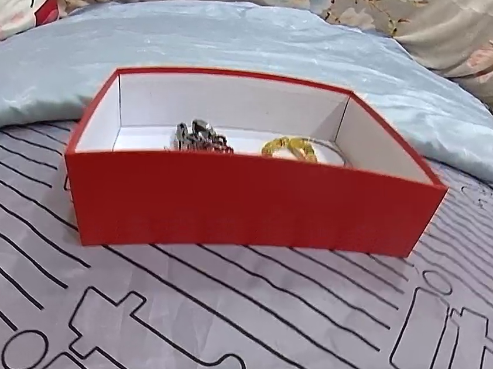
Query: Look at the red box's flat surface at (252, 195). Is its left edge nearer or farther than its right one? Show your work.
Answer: Normal (right, down, forward): (0.13, 0.57, -0.81)
Result: nearer
